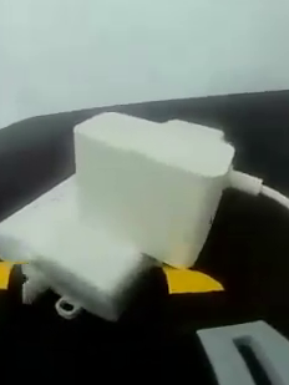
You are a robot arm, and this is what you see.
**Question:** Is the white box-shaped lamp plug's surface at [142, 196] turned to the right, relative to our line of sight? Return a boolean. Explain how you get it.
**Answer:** Normal (right, down, forward): (-0.44, 0.48, -0.76)
Result: false

